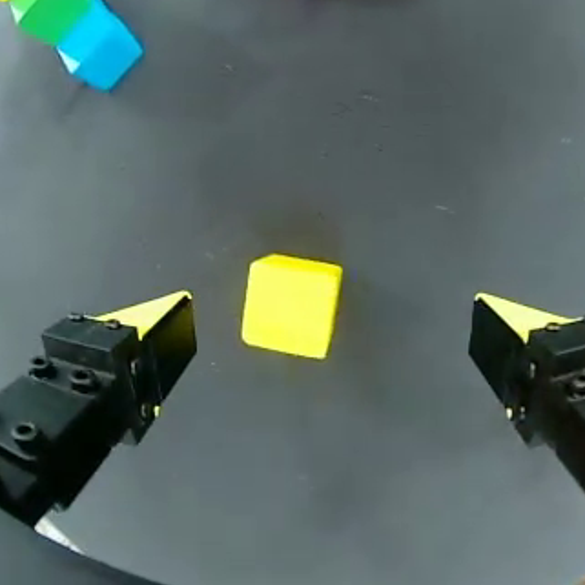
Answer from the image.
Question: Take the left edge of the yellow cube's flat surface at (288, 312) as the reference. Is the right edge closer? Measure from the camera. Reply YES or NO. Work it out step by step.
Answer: Normal (right, down, forward): x=-0.18, y=0.14, z=-0.97
Result: YES

